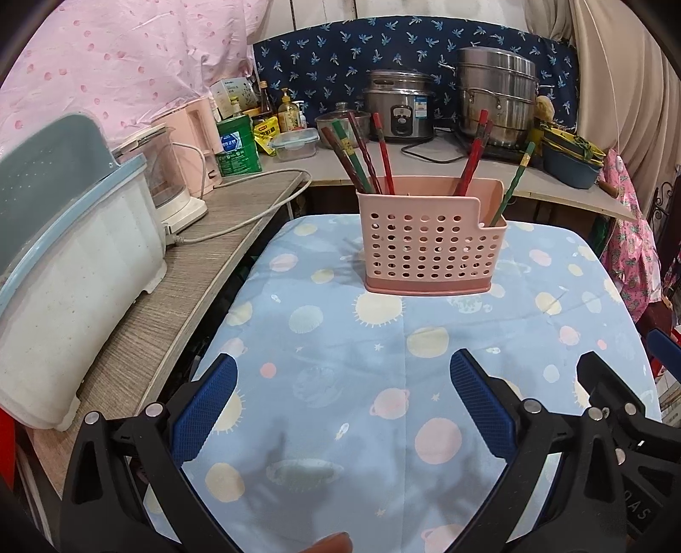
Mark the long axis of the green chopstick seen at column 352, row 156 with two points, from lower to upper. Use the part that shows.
column 370, row 193 and column 334, row 120
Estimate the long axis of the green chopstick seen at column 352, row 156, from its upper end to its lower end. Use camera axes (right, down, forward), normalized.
(0.39, 0.45, 0.80)
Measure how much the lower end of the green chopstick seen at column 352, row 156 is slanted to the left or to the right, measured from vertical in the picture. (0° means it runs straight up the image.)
26 degrees to the right
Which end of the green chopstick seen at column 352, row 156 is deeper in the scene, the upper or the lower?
the lower end
